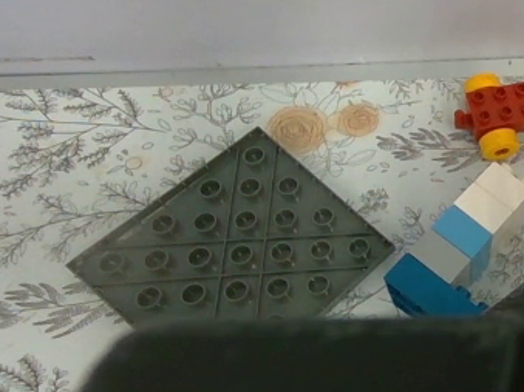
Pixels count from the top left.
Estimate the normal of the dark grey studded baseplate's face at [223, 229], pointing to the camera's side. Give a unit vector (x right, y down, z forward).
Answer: [-0.22, -0.37, -0.90]
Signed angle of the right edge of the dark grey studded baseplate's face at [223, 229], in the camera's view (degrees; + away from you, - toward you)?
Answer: -16
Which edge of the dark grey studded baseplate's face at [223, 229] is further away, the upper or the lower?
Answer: The upper edge.
